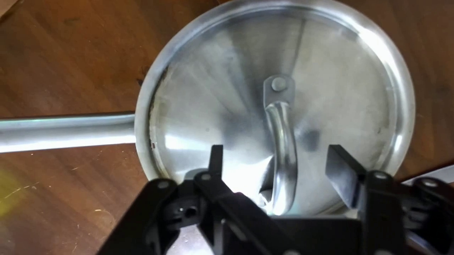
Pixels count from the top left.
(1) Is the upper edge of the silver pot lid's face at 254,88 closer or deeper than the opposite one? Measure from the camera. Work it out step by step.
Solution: Normal (right, down, forward): [-0.02, 0.38, -0.92]
Result: Closer
